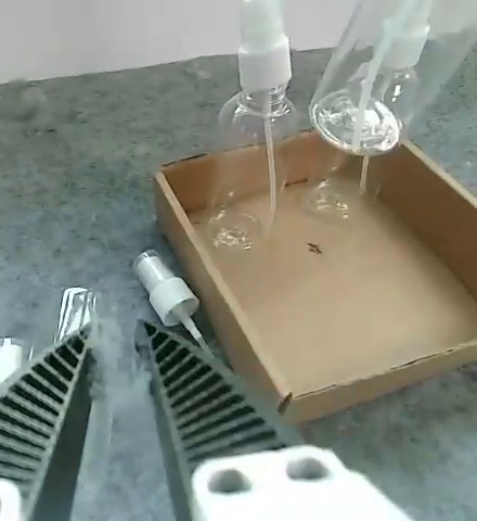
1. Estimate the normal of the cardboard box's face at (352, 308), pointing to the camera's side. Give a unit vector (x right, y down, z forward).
(0.13, -0.63, -0.77)
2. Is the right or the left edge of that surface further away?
Right.
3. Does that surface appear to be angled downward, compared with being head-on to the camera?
No.
